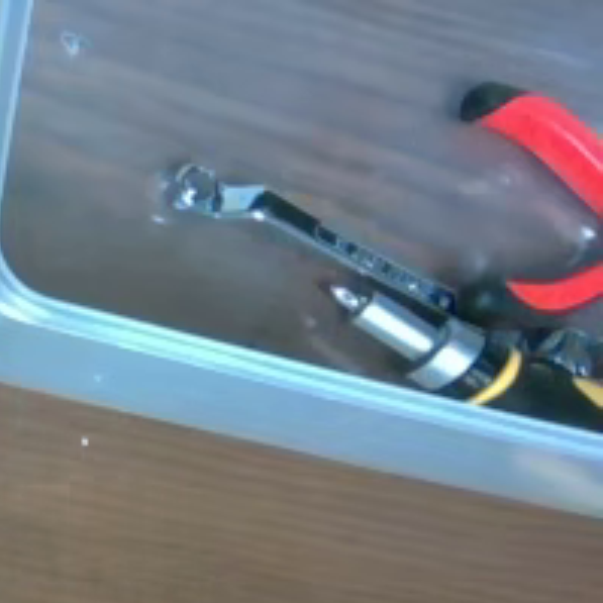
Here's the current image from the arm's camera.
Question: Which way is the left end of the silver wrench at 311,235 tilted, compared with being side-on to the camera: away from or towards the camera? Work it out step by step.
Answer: Ends: left 177,172; right 460,304
Axis, right to left (right, down, forward): x=-0.77, y=-0.45, z=-0.45
Result: Towards.

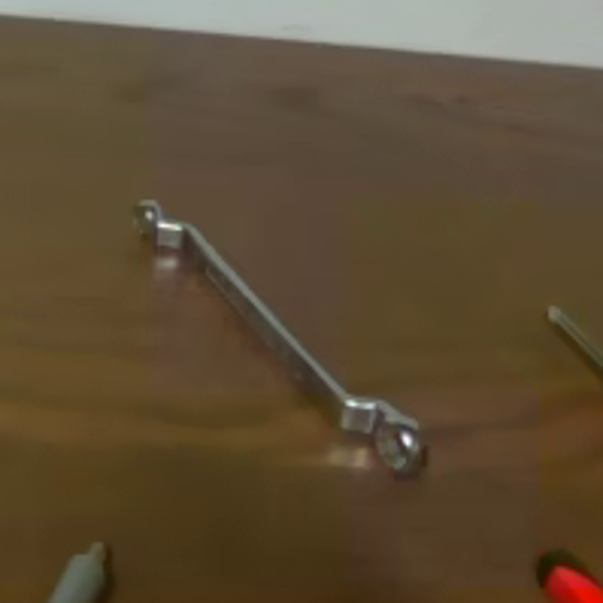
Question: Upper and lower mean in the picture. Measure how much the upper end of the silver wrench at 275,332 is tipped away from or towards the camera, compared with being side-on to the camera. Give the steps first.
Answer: Ends: upper 145,199; lower 415,475
Axis, lower to upper (right, down, forward): x=-0.60, y=-0.57, z=0.56
Result: 35 degrees away.

